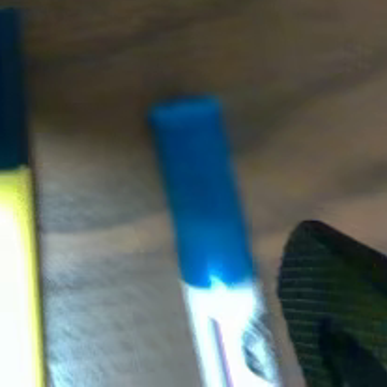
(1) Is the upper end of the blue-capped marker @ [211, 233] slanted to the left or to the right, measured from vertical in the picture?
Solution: to the left
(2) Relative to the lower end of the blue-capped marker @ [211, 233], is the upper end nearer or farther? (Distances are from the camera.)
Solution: nearer
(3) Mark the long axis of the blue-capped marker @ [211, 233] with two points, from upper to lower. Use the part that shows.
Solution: [181, 99] and [245, 386]
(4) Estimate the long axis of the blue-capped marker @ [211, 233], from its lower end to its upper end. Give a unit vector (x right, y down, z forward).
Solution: [-0.18, -0.96, -0.23]
